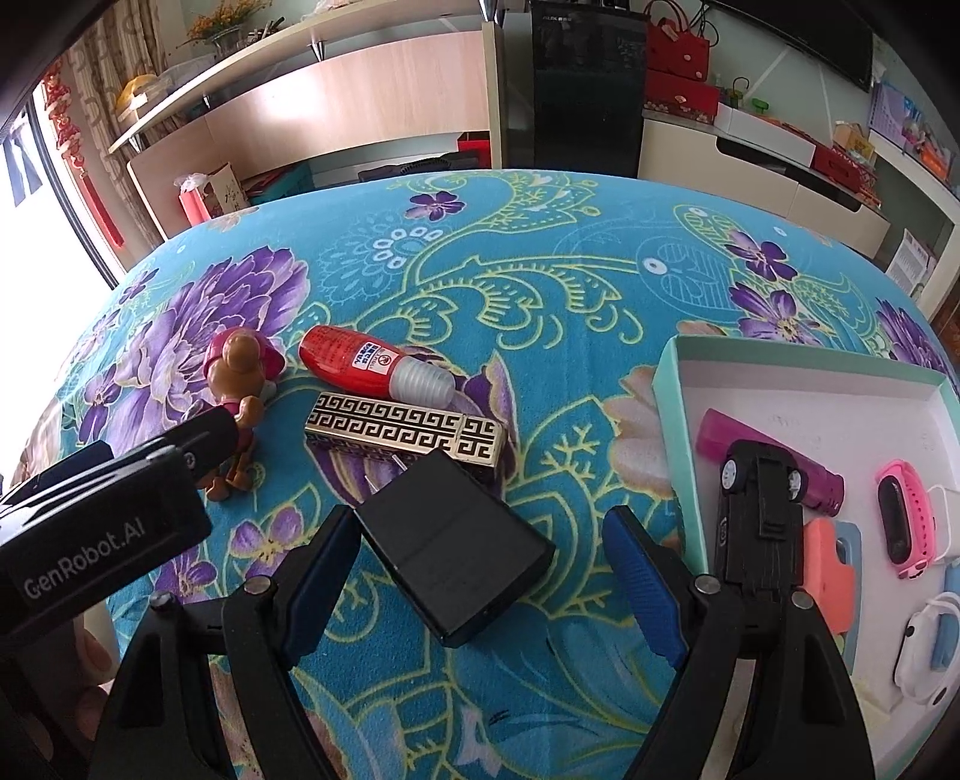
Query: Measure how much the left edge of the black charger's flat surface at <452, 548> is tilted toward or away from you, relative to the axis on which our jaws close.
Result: 8 degrees away from me
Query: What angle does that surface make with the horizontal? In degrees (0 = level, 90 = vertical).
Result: 8 degrees
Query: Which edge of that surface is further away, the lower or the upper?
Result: The upper edge
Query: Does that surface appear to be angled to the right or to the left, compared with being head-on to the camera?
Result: To the left
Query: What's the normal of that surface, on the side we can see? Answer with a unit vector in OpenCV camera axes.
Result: (-0.13, -0.67, -0.73)
